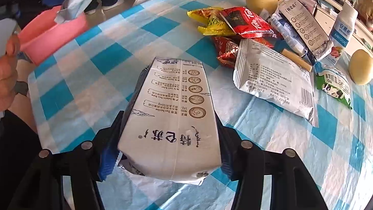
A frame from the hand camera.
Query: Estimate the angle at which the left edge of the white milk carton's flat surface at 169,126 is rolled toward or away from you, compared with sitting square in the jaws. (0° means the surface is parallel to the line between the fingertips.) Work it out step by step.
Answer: Normal (right, down, forward): x=0.11, y=-0.68, z=-0.73
Line between the fingertips: x=0.99, y=-0.01, z=0.11
Result: toward me by 2 degrees
